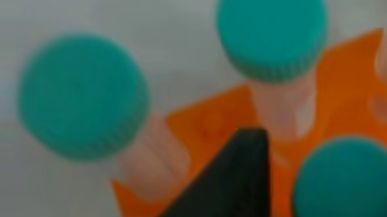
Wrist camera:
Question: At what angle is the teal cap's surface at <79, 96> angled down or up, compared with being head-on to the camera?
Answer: up by 20 deg

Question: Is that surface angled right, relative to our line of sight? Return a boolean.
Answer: false

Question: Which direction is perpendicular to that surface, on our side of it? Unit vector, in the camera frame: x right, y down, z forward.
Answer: [-0.15, -0.31, -0.94]

